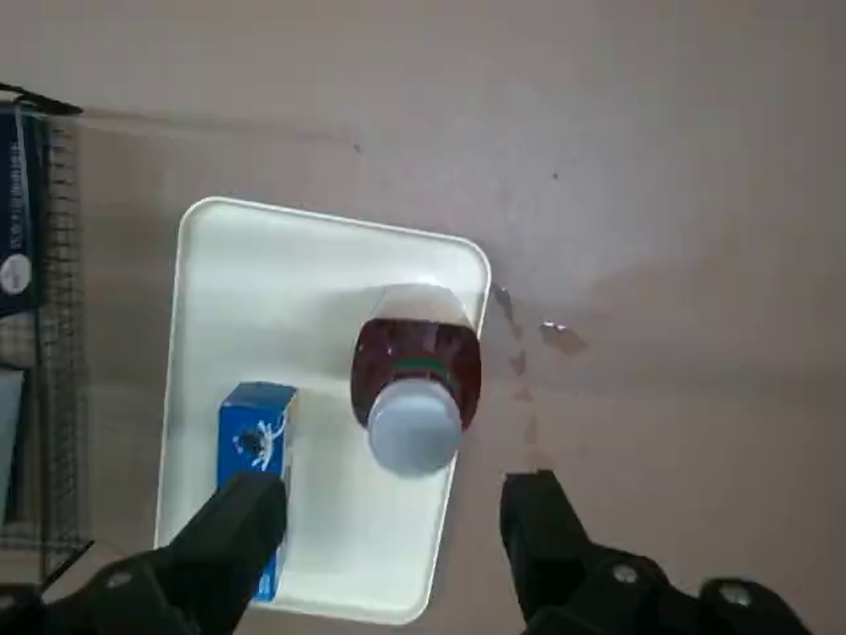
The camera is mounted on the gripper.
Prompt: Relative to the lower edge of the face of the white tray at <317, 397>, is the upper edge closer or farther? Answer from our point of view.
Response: Closer

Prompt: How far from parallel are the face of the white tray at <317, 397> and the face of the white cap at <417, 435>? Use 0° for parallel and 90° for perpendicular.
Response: 2°

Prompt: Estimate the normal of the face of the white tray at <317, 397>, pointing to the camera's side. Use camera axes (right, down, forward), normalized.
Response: x=0.01, y=0.17, z=-0.99

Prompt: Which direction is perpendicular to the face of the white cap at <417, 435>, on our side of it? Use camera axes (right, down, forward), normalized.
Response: x=0.00, y=0.14, z=-0.99

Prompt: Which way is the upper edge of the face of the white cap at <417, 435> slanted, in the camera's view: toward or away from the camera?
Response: Toward the camera

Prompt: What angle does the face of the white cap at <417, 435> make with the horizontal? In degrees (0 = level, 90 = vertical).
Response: 2°

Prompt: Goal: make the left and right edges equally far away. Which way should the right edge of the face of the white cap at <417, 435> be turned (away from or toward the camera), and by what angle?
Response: Turn it away from the camera by 1°

